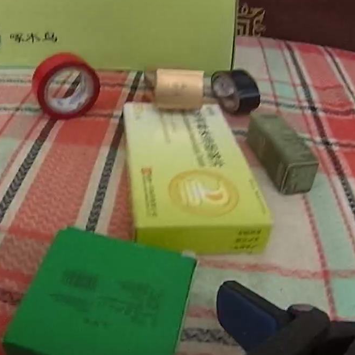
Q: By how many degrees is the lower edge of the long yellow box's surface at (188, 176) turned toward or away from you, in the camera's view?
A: 53 deg toward
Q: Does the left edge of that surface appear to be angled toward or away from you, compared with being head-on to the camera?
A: toward
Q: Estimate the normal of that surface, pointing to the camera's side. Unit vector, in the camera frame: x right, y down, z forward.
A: x=0.10, y=-0.79, z=-0.60
